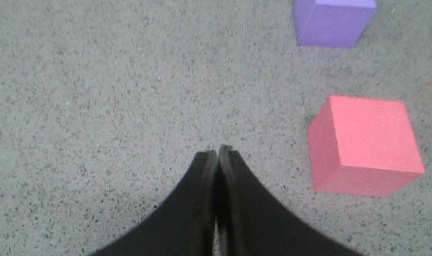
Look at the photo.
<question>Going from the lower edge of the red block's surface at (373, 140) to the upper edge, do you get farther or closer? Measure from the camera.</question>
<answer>farther</answer>
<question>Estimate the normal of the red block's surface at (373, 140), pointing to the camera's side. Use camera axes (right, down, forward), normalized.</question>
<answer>(0.06, -0.48, -0.88)</answer>
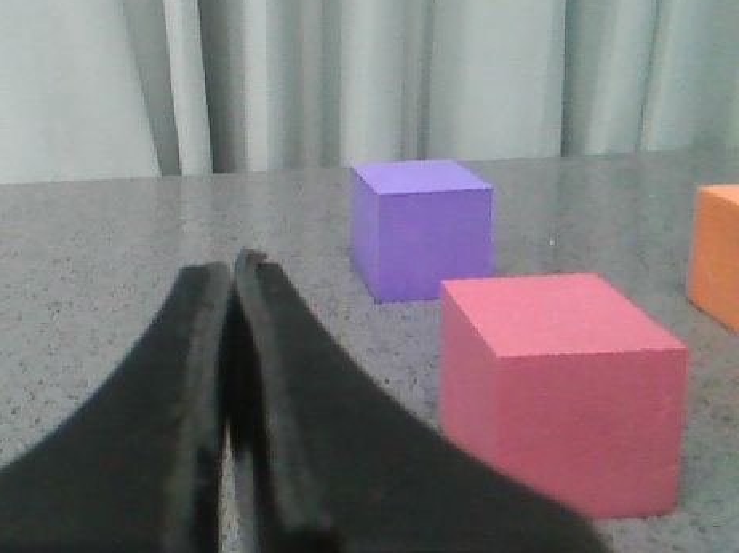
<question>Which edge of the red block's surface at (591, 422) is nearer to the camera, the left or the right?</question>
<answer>left</answer>
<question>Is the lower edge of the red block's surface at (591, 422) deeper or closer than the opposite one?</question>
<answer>deeper</answer>
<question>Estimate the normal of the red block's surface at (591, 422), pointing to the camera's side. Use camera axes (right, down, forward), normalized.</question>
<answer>(0.18, 0.38, -0.91)</answer>
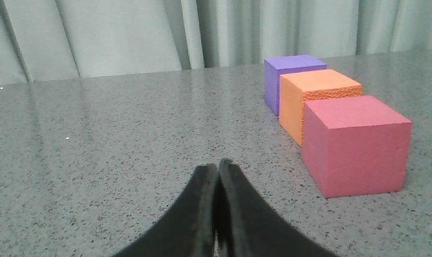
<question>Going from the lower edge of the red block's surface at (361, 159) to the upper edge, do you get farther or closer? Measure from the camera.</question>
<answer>closer</answer>
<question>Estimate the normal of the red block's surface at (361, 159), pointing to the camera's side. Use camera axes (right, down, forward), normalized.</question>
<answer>(0.03, 0.42, -0.91)</answer>
